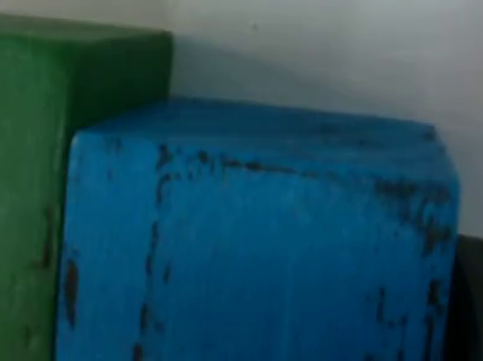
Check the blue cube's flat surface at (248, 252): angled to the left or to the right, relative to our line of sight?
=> left
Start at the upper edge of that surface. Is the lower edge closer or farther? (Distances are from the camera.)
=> farther
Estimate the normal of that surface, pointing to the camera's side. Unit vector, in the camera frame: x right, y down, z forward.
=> x=-0.19, y=0.16, z=-0.97
